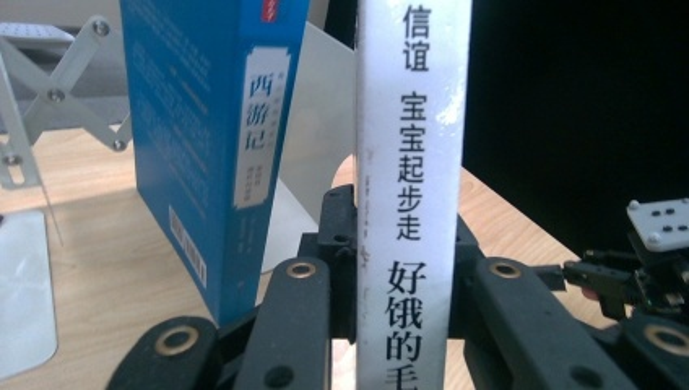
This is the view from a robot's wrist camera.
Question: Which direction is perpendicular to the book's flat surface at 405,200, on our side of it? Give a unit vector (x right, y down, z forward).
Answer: (0.00, 0.20, -0.98)

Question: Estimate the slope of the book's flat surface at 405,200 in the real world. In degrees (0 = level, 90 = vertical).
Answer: 63 deg

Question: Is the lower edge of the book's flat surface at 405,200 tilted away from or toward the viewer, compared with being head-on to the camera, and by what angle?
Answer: away by 13 deg

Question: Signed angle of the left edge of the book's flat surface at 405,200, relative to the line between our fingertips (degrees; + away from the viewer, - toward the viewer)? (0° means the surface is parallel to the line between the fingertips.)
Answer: 0

